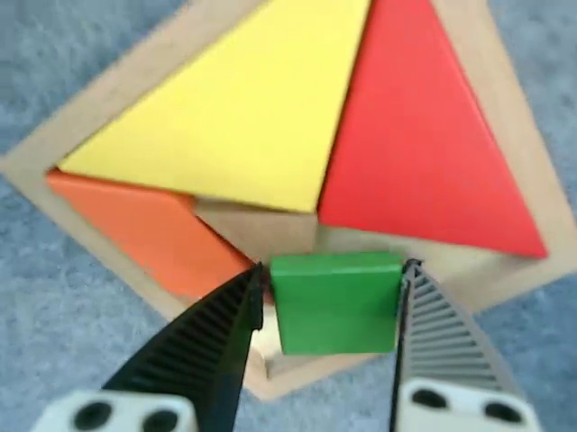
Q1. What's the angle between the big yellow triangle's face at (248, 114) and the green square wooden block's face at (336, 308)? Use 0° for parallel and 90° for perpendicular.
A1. 1°

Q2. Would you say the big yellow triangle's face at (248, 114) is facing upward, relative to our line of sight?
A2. No

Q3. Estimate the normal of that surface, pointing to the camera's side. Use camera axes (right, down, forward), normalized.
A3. (-0.03, 0.50, -0.87)

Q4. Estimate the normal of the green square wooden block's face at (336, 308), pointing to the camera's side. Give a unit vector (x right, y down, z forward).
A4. (-0.02, 0.52, -0.86)

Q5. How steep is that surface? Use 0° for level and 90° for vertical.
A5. 0°

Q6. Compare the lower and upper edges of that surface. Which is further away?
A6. The lower edge

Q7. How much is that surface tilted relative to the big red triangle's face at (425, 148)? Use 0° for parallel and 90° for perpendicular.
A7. 2°

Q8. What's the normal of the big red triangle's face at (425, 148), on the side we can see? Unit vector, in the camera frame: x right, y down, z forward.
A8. (-0.01, 0.49, -0.87)

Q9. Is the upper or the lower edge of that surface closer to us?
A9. The upper edge

